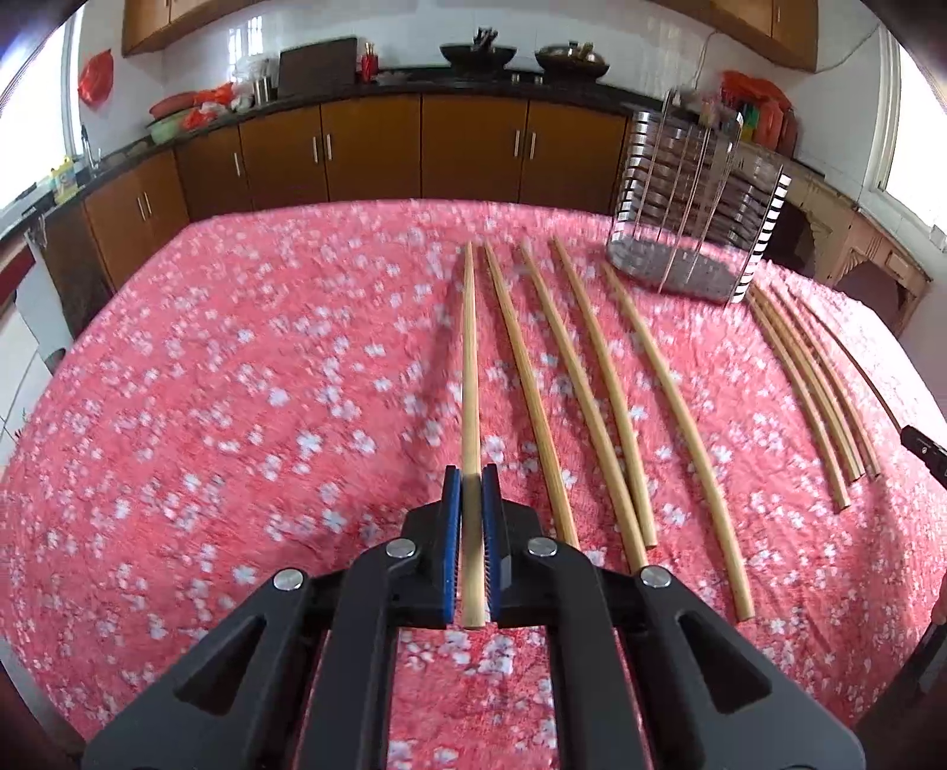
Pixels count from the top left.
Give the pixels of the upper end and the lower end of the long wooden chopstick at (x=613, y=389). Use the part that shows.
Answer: (x=557, y=235) and (x=651, y=547)
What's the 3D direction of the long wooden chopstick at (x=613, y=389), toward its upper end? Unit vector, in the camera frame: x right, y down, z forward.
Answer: [0.02, -0.74, 0.68]
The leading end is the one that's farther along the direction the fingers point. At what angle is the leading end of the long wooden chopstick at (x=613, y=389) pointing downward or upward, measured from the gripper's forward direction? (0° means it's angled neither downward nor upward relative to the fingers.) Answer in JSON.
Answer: {"direction": "up", "degrees": 32}
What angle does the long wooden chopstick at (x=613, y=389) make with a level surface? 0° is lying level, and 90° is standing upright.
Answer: 0°.
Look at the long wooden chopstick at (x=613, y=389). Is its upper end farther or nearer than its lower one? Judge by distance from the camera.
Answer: Farther.
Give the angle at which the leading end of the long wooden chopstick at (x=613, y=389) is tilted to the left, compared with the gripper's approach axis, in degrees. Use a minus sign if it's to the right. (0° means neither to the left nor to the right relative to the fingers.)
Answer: -2
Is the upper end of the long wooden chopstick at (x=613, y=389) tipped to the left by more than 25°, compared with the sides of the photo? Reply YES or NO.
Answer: NO
